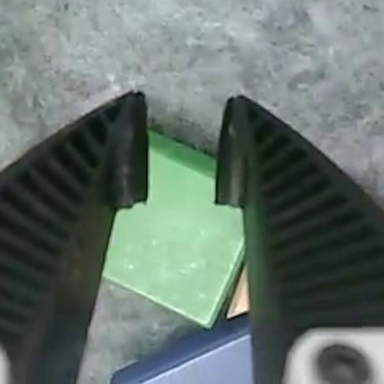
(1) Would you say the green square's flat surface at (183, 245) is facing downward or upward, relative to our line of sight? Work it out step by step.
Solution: Normal (right, down, forward): x=-0.23, y=0.38, z=-0.89
Result: down
